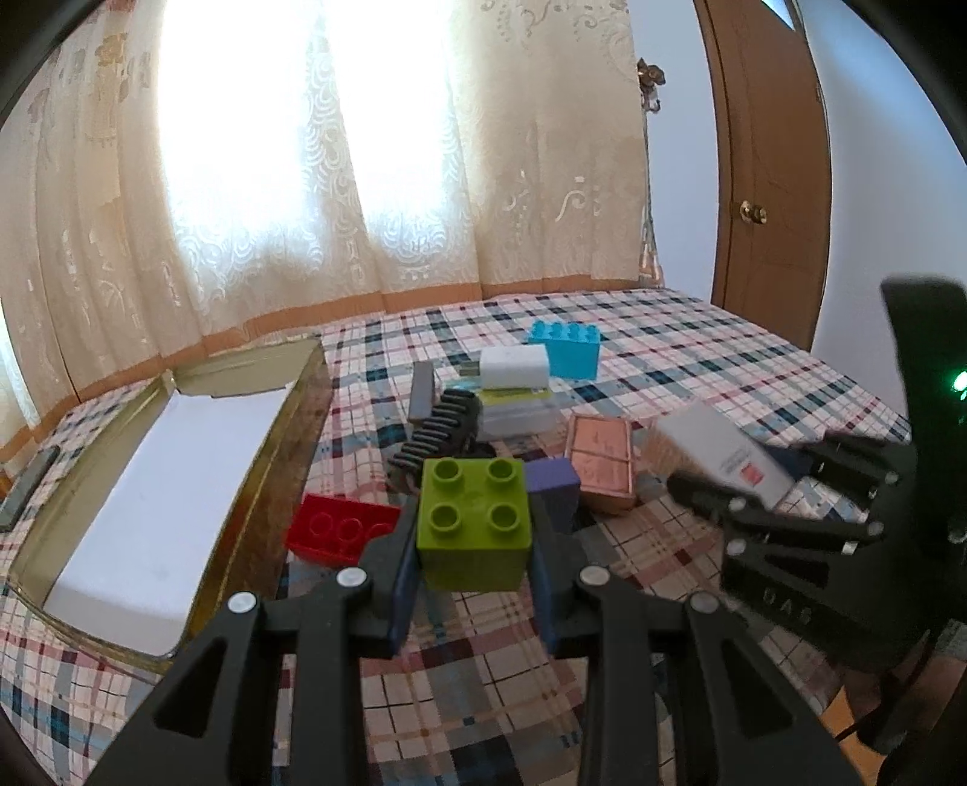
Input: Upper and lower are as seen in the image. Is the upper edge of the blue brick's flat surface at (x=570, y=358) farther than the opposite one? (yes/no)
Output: No.
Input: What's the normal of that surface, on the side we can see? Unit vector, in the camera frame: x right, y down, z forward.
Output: (-0.23, 0.52, -0.82)
